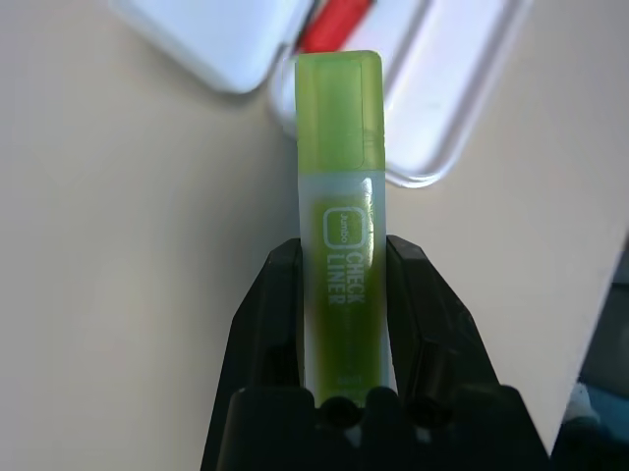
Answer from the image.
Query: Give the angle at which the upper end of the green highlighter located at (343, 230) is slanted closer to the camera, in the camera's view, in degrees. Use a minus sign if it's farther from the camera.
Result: 6
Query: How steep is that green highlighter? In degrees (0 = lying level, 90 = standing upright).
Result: 8 deg.
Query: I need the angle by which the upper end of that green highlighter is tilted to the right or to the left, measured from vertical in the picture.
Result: Left by 1 deg.
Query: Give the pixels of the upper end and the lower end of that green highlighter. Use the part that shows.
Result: (339, 52) and (348, 405)
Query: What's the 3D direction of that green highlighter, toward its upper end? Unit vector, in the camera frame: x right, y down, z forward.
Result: x=-0.03, y=-0.99, z=-0.10
